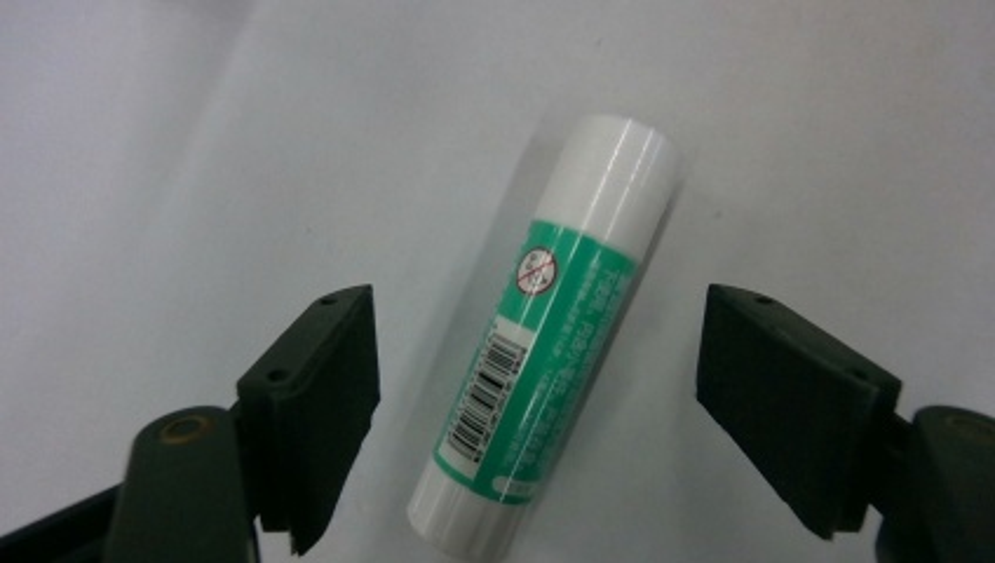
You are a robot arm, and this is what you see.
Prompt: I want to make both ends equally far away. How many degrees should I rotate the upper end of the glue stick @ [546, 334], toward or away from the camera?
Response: Turn it 5° away from the camera.

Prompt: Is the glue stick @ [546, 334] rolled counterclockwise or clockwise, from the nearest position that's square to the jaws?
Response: Clockwise.

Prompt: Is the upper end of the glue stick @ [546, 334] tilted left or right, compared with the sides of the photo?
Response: Right.

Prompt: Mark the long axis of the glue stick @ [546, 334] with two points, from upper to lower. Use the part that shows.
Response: [640, 124] and [447, 554]

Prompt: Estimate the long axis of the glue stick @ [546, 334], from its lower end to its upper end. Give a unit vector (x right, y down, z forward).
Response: (0.41, -0.91, -0.01)

